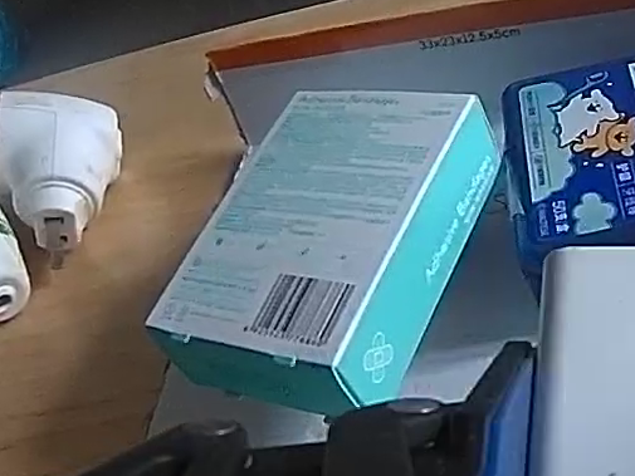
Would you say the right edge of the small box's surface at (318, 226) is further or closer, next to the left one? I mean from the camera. closer
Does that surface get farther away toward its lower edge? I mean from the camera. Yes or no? no
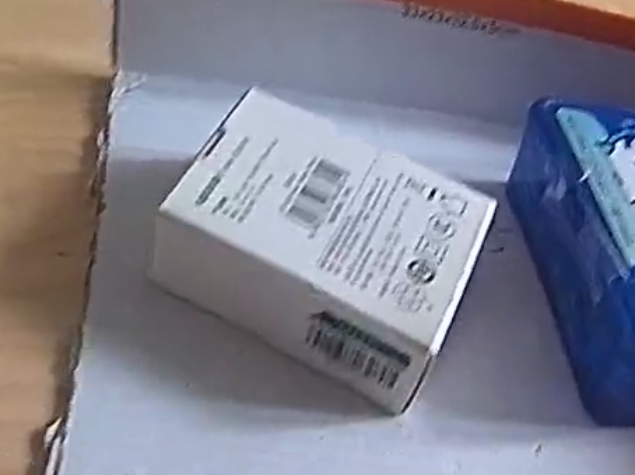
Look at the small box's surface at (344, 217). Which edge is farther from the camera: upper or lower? upper
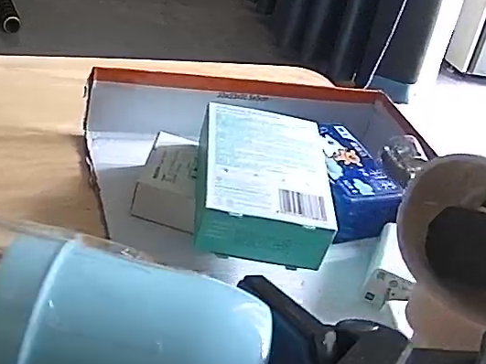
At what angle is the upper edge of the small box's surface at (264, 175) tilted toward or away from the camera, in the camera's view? 53° away
